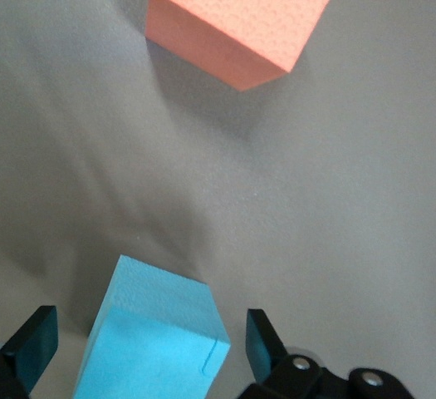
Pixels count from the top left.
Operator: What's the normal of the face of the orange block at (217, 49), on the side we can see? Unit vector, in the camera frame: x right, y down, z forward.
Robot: x=-0.48, y=0.88, z=0.07
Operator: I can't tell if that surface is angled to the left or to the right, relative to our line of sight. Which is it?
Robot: to the left
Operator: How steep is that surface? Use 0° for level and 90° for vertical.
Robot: 90°
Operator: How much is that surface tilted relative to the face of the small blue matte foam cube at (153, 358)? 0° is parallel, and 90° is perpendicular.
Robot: 90°
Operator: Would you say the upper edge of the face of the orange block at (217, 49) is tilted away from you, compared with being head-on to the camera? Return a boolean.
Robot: false
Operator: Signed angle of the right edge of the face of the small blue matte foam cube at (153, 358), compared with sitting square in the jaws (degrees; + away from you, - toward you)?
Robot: 5
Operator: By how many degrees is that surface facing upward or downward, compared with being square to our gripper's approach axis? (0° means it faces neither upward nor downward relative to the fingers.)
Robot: downward by 7°
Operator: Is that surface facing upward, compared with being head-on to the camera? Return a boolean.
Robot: false
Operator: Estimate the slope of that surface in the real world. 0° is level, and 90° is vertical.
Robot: 1°
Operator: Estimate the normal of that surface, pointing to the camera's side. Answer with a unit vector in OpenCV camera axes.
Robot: x=0.21, y=0.19, z=-0.96
